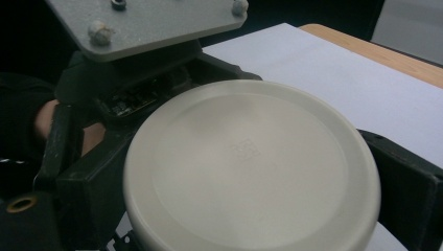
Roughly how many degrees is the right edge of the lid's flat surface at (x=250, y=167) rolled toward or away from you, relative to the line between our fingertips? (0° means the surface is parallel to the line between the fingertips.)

0°

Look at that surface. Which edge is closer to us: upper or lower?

lower

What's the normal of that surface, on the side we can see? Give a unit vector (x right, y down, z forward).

(0.00, -0.67, -0.75)

